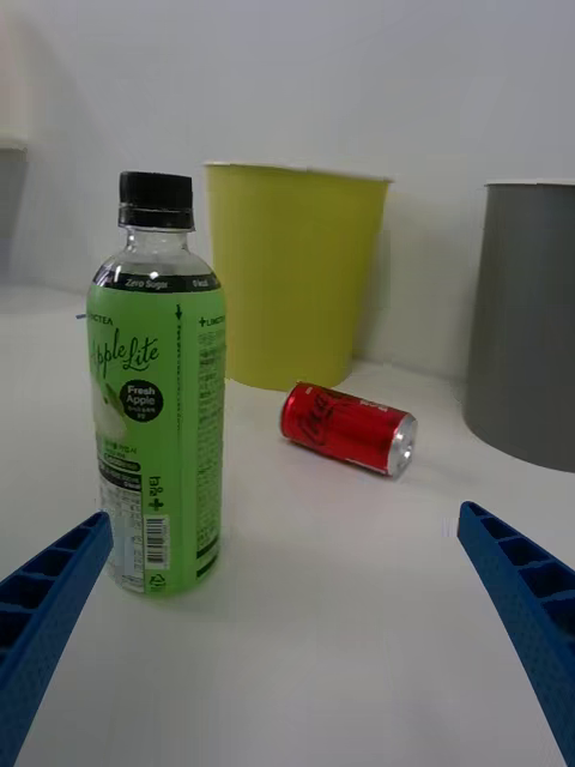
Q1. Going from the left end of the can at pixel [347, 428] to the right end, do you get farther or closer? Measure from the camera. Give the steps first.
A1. Ends: right [413, 450]; left [283, 406]
Axis, left to right (right, down, forward): [0.84, 0.26, -0.47]
Result: closer

